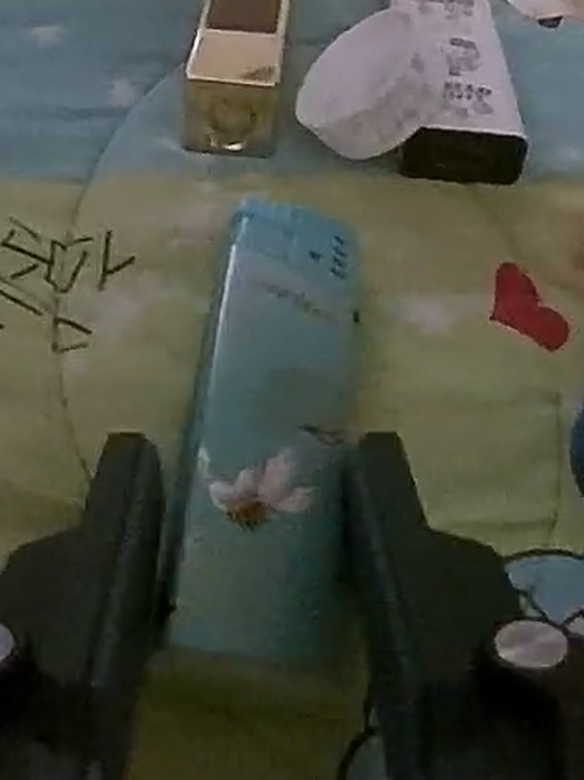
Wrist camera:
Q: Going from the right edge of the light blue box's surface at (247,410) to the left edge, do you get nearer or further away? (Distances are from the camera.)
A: nearer
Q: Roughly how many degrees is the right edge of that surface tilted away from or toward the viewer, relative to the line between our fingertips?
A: 11 degrees away
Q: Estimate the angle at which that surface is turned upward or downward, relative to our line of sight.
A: 38 degrees up
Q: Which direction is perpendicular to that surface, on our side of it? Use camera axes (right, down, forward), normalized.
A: [0.22, -0.62, -0.76]
